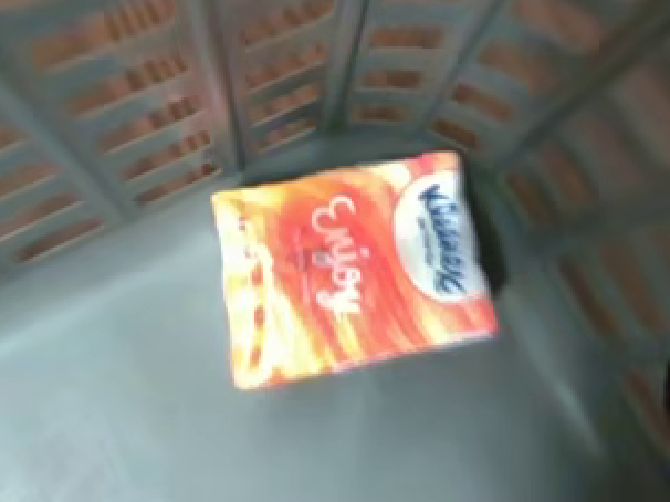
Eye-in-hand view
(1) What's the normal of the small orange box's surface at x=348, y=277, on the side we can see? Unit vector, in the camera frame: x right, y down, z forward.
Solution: (0.13, -0.09, -0.99)
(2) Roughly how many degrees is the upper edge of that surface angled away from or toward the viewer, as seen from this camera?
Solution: away by 3°
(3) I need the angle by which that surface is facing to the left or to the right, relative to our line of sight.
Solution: right by 8°
